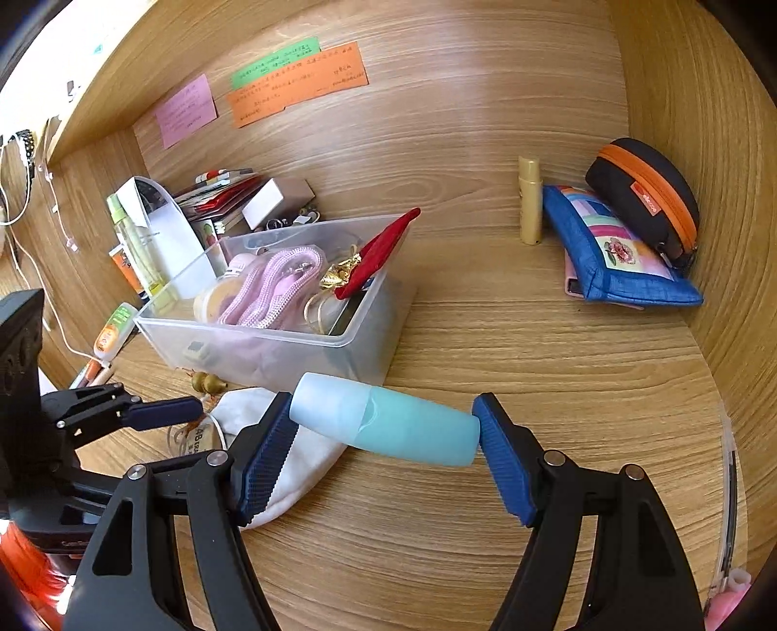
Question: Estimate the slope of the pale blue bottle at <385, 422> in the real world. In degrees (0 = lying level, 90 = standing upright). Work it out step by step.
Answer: Ends: left <294, 391>; right <479, 447>
Axis, right to left (right, down, forward): x=-0.96, y=-0.29, z=0.07
Up: x=-0.20, y=-0.76, z=-0.62
Result: 21 deg

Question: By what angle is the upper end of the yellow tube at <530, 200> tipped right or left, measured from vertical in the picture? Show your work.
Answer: Ends: upper <528, 156>; lower <531, 245>
Result: left by 2 deg

